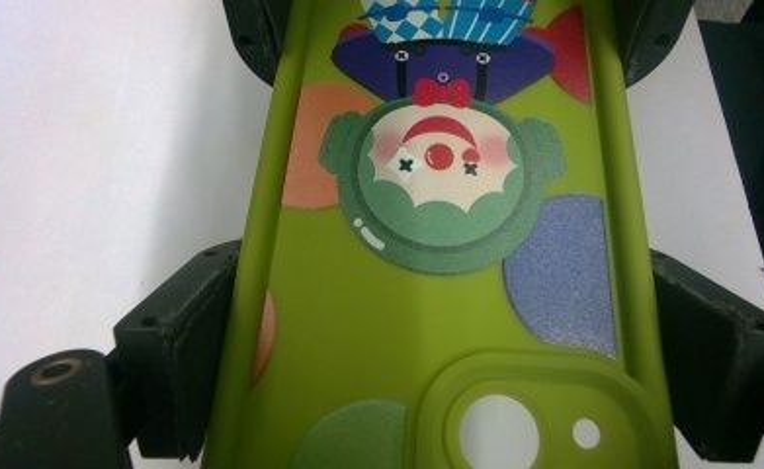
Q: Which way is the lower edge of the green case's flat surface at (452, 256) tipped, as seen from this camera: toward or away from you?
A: toward me
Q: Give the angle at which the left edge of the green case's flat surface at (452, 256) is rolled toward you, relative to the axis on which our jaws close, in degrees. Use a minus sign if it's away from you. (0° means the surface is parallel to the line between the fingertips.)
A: -4
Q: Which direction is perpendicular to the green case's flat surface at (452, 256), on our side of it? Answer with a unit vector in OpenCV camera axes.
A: x=-0.09, y=-0.32, z=-0.94
